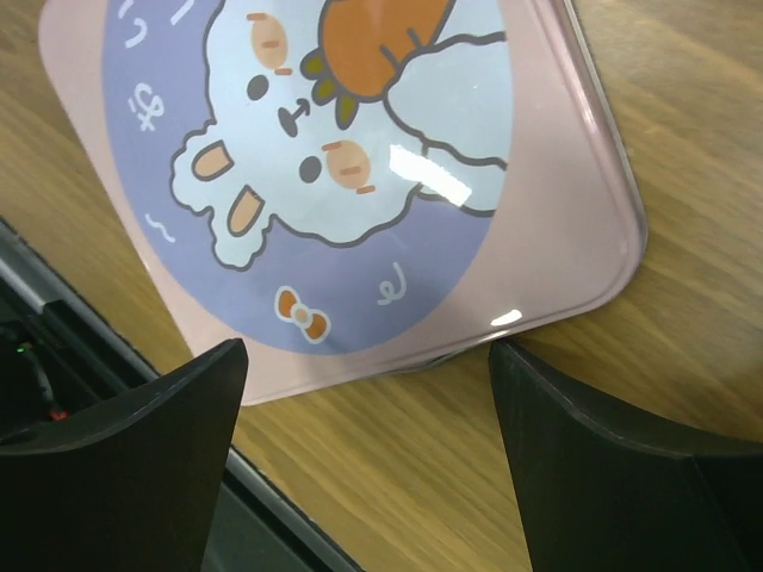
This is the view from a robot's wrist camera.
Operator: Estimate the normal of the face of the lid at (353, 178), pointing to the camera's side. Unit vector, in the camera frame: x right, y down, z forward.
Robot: [-0.45, 0.30, -0.84]
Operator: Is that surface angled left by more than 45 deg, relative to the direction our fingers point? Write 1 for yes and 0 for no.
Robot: 0
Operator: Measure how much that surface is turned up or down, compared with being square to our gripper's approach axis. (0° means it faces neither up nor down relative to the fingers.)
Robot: 30 deg up
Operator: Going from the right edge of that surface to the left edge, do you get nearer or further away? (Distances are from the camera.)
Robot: Further away
